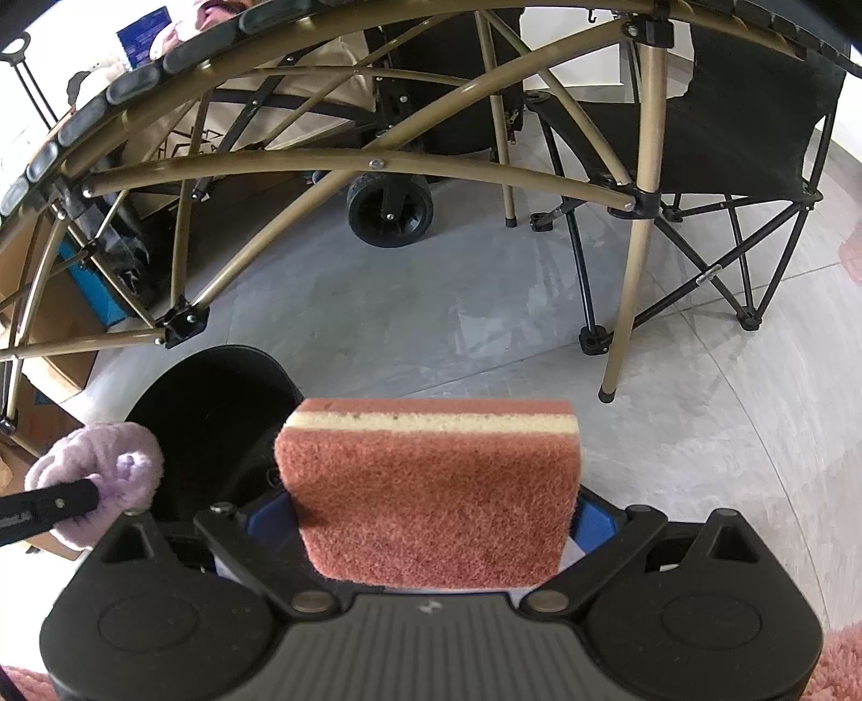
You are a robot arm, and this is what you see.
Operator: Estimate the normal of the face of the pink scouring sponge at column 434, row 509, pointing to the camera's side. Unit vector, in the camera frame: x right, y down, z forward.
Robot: x=-0.11, y=0.23, z=-0.97
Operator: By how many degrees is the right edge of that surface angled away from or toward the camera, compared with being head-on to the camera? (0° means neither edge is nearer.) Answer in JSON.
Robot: {"direction": "toward", "degrees": 7}
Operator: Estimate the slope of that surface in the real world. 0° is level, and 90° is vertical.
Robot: 51 deg.
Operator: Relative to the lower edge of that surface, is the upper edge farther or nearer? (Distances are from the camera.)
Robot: Nearer.
